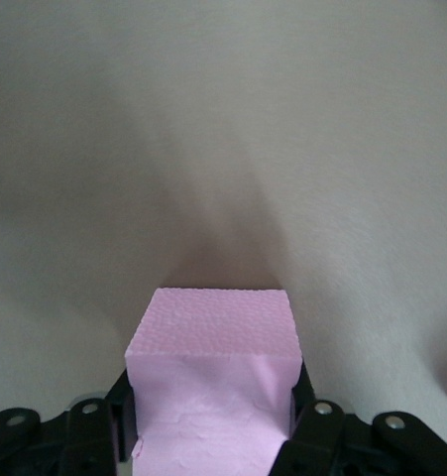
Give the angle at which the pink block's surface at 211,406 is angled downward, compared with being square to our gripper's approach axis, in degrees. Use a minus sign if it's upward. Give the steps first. Normal (right, down, forward): x=-0.01, y=0.27, z=-0.96
Fingers: x=0.05, y=-0.08, z=1.00
Result: 11
